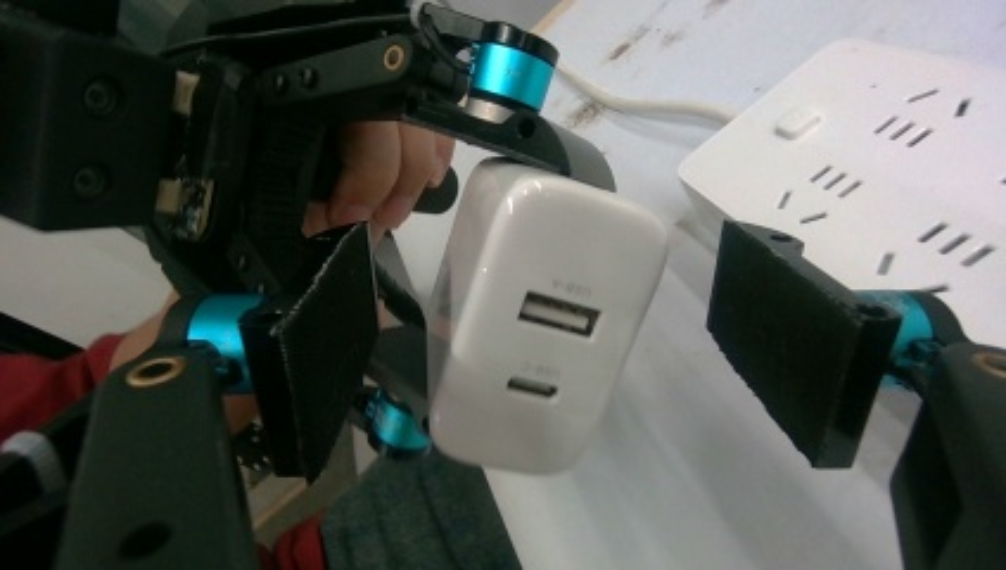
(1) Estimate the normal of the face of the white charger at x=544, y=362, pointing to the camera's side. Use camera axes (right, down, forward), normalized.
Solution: [0.07, 0.26, -0.96]
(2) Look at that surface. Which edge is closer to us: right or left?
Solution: Left.
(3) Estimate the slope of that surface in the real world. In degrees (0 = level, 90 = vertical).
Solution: 67 degrees.
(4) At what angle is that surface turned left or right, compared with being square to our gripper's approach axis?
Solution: Right by 4 degrees.
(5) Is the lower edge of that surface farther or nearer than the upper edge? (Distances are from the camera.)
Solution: Farther.
